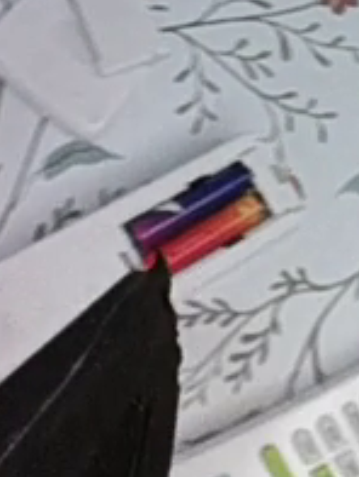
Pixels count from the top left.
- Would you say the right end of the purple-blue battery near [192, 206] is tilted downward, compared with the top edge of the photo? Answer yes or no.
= no
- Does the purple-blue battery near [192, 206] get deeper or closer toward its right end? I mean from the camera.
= deeper
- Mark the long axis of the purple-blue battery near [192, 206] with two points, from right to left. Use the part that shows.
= [251, 171] and [132, 241]
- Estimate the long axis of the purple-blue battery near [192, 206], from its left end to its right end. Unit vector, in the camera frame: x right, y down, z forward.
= (0.84, -0.51, 0.19)
